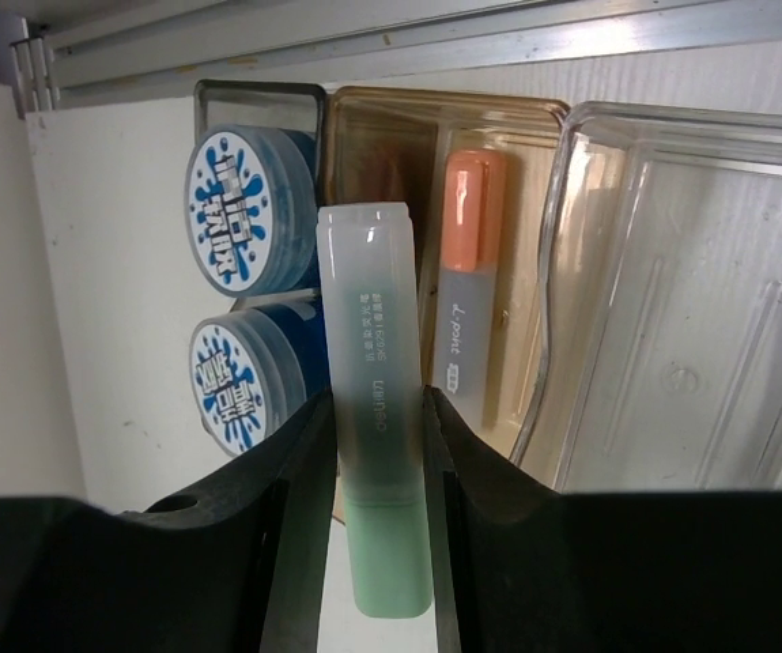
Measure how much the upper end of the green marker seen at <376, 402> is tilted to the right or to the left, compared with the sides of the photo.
to the left by 4 degrees
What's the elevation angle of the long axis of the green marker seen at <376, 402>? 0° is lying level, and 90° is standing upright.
0 degrees
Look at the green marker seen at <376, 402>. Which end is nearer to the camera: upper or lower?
the upper end
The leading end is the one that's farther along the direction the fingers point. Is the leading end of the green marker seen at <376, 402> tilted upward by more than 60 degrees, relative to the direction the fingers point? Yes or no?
no
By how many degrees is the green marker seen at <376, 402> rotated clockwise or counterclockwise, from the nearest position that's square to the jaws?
counterclockwise by 4 degrees
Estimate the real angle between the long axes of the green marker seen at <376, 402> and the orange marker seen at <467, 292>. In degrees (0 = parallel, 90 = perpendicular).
8 degrees
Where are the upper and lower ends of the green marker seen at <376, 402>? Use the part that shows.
<360, 204> and <392, 619>
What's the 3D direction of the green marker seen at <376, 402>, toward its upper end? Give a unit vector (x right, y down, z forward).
x=-0.07, y=-0.98, z=-0.20
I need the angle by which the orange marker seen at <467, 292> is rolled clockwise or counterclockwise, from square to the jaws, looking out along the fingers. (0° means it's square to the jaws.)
clockwise by 2 degrees
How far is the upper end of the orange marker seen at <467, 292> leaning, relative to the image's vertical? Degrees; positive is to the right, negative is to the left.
3
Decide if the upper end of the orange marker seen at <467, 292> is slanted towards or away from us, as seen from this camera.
towards us
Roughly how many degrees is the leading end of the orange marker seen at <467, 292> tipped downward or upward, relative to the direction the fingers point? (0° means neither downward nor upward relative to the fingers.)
upward by 59 degrees
